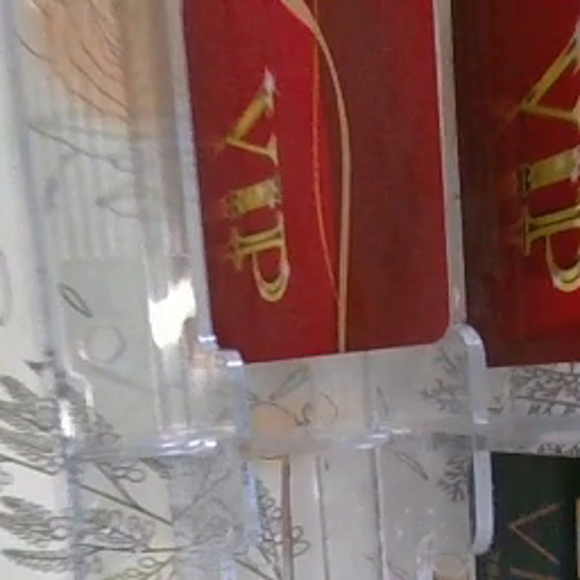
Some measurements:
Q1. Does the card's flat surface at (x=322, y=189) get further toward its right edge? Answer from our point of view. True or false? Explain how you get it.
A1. Normal (right, down, forward): x=-0.70, y=-0.02, z=-0.71
Result: false

